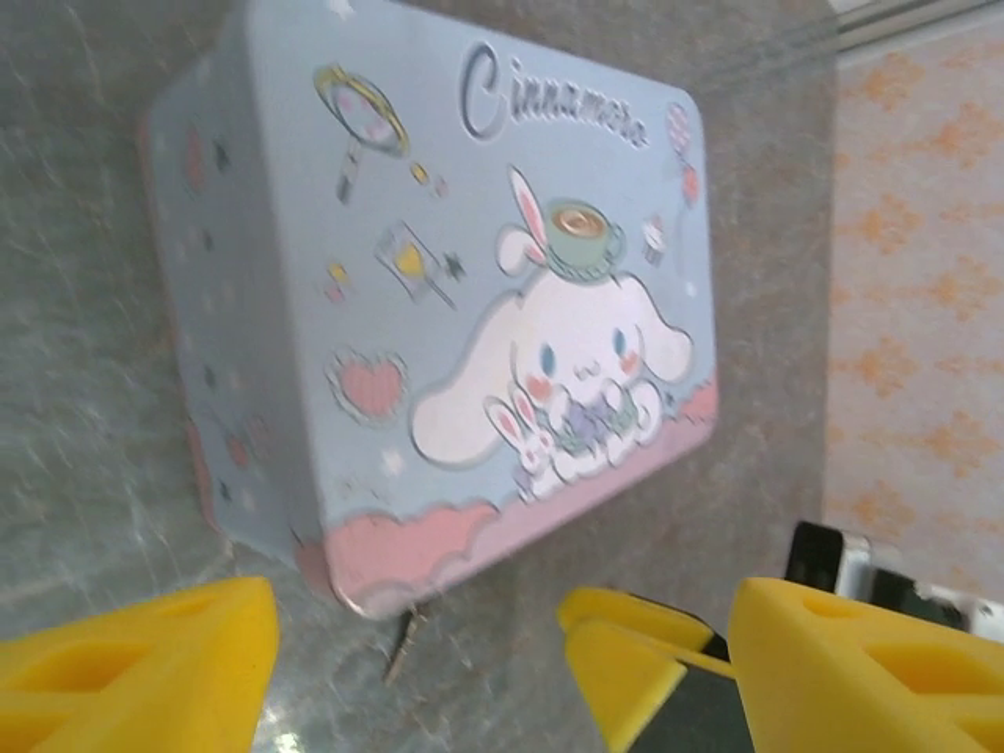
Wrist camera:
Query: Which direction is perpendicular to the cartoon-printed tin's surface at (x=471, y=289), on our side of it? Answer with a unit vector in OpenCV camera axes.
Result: [0.72, 0.02, -0.70]
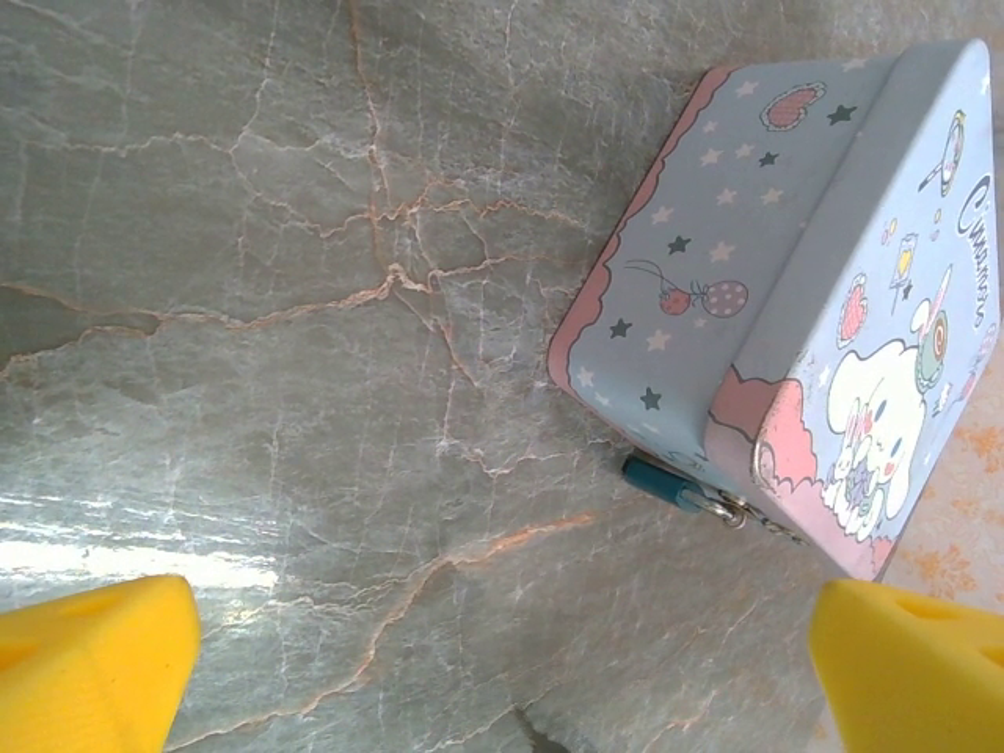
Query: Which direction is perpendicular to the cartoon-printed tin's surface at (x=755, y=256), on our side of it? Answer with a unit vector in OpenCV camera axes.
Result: [-0.60, -0.42, -0.68]
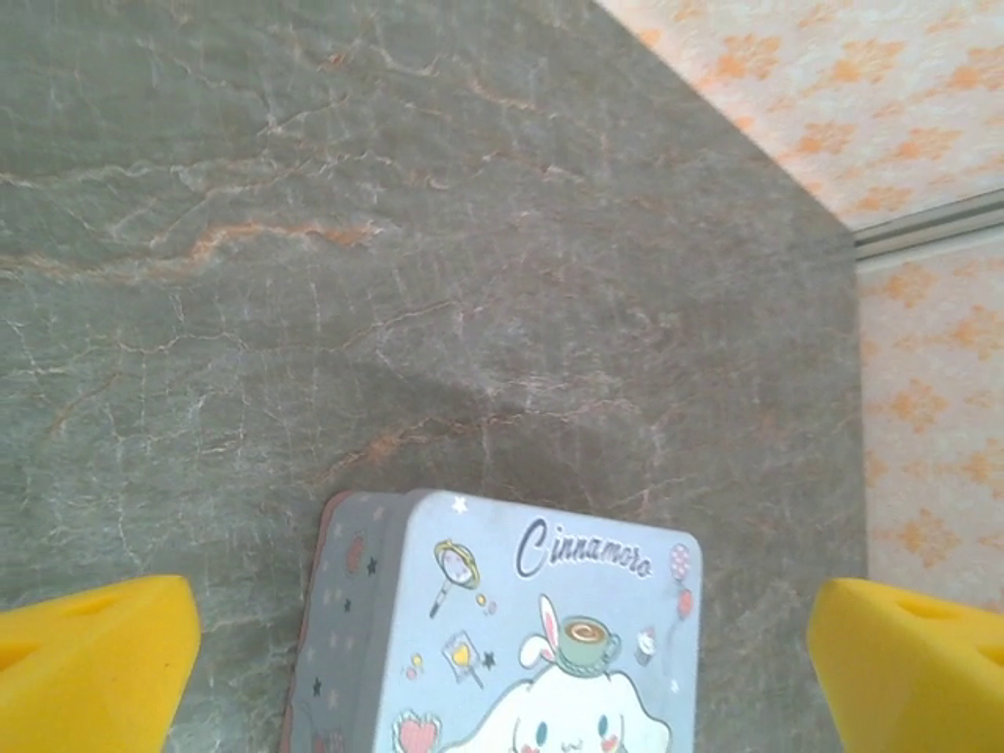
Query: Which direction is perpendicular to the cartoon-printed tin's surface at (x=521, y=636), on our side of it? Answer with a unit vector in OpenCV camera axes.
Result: [0.63, -0.11, -0.76]
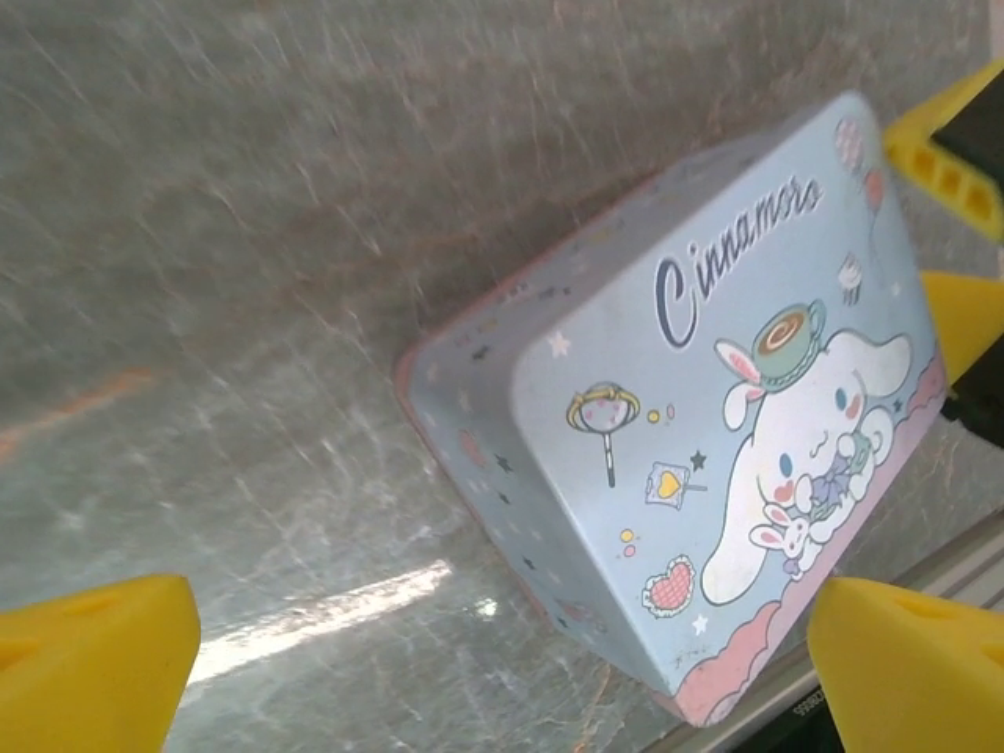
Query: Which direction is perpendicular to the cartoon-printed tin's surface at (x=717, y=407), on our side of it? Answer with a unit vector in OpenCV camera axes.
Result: [0.52, 0.03, -0.85]
